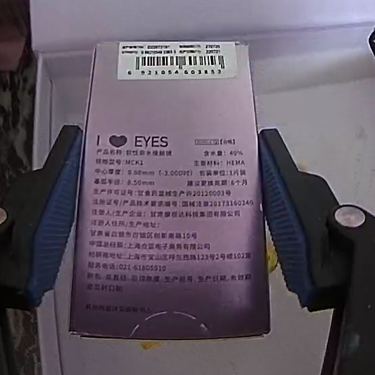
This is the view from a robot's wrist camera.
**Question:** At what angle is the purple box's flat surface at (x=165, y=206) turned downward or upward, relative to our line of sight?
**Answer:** 13° upward

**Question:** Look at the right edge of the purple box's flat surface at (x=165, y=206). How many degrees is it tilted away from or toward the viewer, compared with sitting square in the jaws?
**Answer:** 0°

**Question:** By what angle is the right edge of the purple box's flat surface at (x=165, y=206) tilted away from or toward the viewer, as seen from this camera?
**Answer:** 1° away from the viewer

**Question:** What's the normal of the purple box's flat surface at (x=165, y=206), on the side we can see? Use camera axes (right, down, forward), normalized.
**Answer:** x=0.06, y=-0.26, z=-0.96

